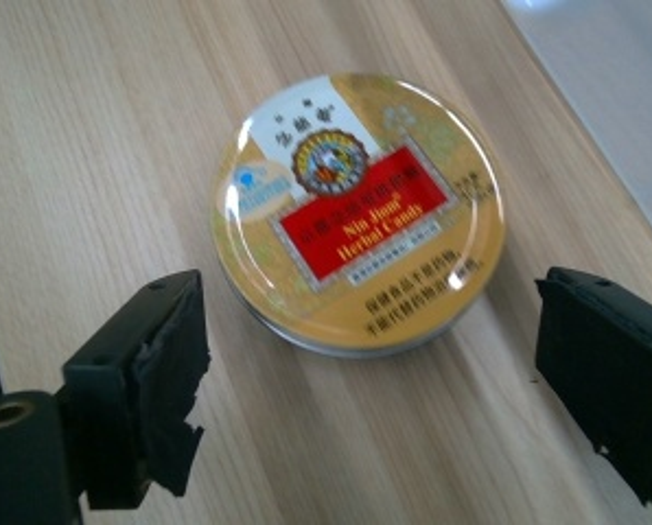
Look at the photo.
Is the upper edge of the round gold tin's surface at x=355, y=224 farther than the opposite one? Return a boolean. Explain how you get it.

Normal (right, down, forward): [-0.03, -0.29, -0.96]
Result: True

